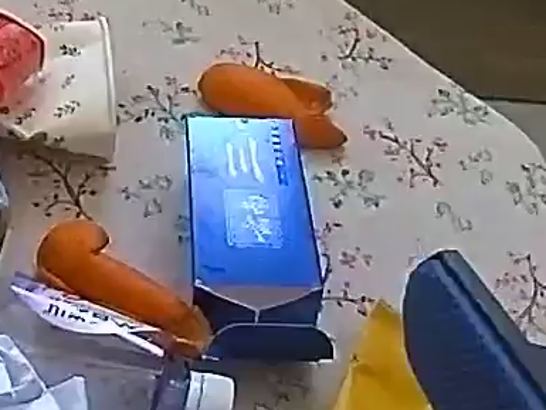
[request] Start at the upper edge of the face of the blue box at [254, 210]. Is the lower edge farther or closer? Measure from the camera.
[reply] Closer.
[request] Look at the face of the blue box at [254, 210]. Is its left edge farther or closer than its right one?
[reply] Closer.
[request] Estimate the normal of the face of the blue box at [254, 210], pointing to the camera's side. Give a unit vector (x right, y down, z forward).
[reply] x=0.20, y=-0.67, z=-0.72
